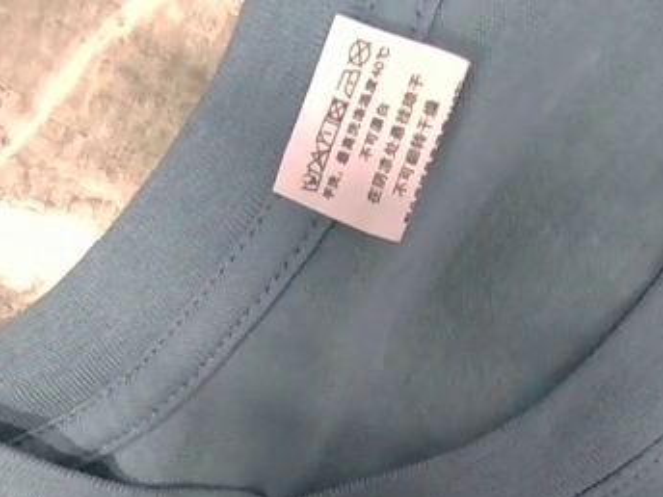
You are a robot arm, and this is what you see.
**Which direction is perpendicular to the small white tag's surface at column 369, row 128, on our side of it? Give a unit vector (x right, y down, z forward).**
x=-0.04, y=0.15, z=-0.99

